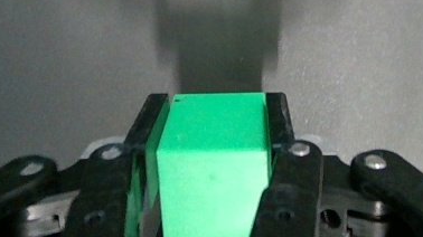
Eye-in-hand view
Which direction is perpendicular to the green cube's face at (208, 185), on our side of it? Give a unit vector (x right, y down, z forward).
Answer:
x=-0.11, y=0.47, z=-0.88
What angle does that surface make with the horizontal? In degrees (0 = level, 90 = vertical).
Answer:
6°
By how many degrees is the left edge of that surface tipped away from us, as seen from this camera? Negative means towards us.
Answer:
8
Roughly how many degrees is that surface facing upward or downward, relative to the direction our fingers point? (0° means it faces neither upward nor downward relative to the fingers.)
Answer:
5° downward
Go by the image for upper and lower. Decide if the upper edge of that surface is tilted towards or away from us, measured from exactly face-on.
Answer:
towards us
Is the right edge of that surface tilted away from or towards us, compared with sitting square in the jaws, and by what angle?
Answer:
2° towards us
